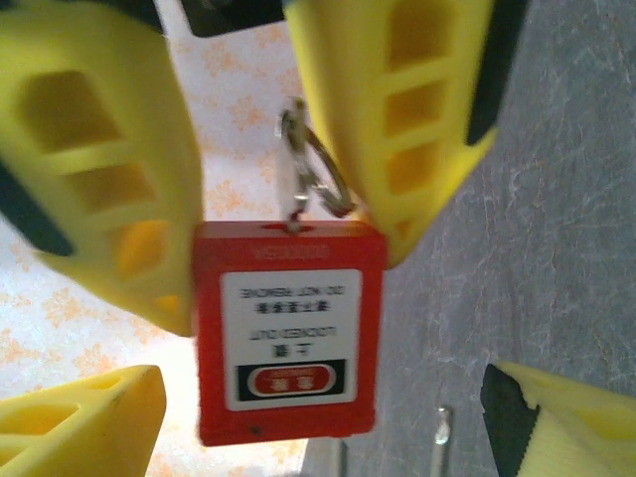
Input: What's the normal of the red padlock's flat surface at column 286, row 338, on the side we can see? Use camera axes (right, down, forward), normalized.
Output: x=0.17, y=0.22, z=-0.96
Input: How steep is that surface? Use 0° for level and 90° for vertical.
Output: 89°
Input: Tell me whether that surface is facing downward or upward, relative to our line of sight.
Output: down
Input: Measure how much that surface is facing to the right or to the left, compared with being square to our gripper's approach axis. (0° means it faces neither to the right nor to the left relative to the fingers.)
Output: right by 10°
